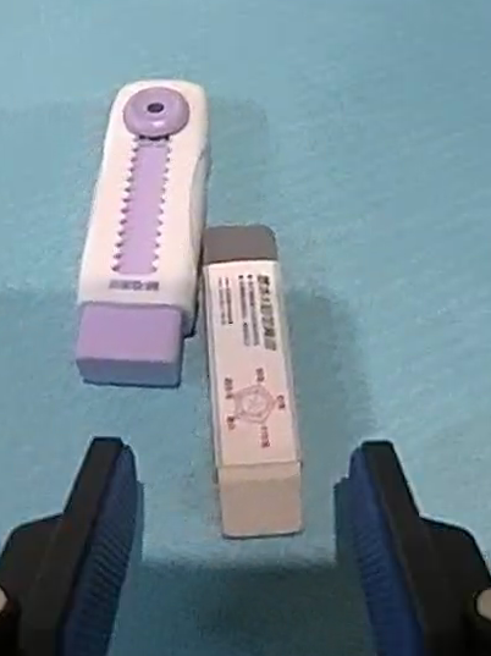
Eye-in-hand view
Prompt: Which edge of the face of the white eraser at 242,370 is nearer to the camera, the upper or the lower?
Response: lower

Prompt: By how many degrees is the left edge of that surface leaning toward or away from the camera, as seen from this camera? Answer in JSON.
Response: {"direction": "toward", "degrees": 2}

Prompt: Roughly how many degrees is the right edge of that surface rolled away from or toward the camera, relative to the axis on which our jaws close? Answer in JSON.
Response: {"direction": "away", "degrees": 2}

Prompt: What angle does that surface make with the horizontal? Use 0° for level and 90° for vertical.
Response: 1°

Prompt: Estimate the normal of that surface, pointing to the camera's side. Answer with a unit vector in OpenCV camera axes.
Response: x=0.04, y=-0.49, z=-0.87

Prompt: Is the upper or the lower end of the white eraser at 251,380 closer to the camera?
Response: lower

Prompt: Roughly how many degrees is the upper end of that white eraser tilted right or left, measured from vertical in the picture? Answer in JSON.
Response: {"direction": "left", "degrees": 5}

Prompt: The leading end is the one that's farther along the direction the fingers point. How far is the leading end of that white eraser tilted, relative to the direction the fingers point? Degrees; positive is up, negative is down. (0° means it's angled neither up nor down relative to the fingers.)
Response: 43

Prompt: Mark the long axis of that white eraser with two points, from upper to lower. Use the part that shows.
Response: 238,225 and 264,536

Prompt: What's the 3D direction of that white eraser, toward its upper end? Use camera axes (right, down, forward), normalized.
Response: x=-0.07, y=-0.88, z=0.47

